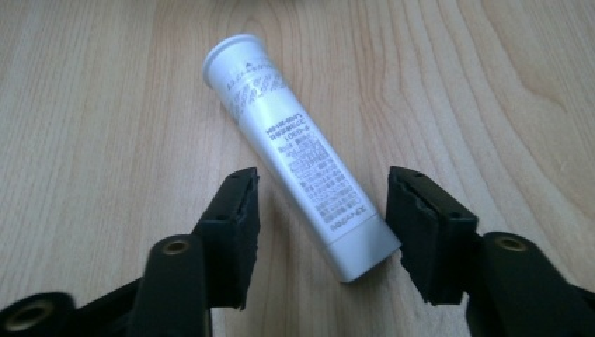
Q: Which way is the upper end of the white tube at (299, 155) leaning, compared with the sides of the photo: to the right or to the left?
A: Left
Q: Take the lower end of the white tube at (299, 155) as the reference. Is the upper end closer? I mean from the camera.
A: No
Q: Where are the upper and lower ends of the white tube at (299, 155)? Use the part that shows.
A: (221, 41) and (374, 267)
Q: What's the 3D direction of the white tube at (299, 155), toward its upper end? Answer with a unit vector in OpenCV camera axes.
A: [-0.54, -0.80, 0.25]
